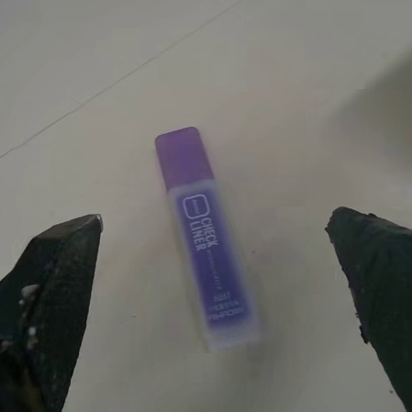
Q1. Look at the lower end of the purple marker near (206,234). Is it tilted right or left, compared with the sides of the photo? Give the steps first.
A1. Ends: lower (238,345); upper (175,130)
Result: Right

